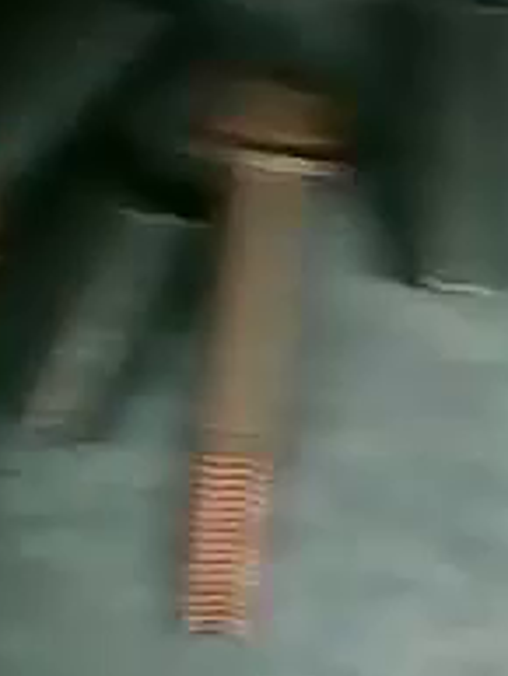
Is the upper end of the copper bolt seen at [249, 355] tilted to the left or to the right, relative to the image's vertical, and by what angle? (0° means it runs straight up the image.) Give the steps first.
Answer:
Ends: upper [283, 87]; lower [212, 632]
Result: 7 degrees right.
